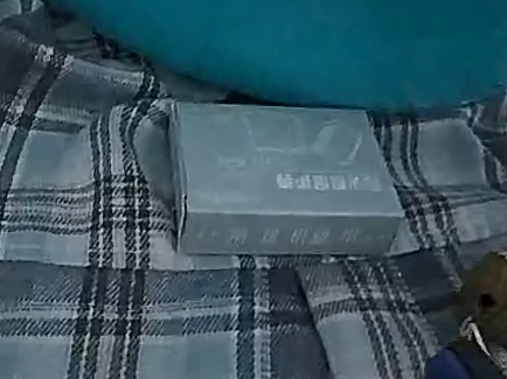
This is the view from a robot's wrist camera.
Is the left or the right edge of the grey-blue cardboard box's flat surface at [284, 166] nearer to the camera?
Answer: left
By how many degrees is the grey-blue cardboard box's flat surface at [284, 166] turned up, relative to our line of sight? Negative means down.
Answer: 44
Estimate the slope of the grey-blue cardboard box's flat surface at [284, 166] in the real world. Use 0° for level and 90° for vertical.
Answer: 1°
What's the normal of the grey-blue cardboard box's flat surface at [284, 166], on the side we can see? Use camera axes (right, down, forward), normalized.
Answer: x=0.21, y=-0.66, z=-0.72
